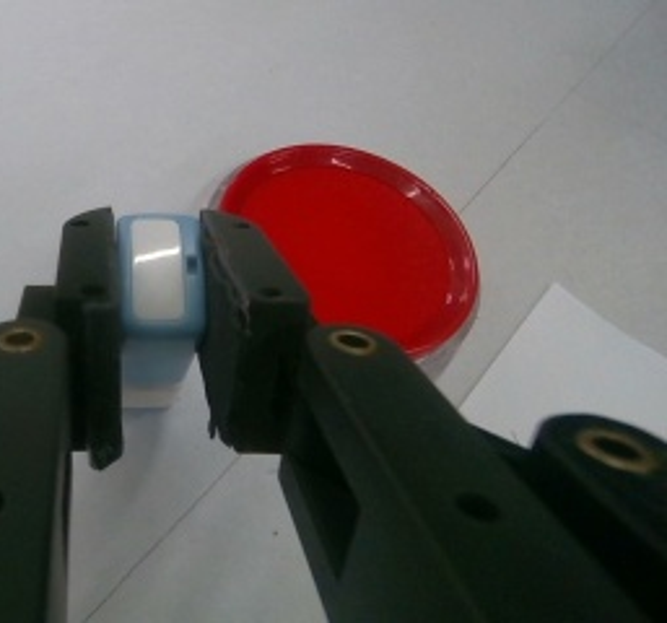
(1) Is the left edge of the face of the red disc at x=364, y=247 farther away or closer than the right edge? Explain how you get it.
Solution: Normal (right, down, forward): (0.35, -0.47, -0.81)
Result: closer
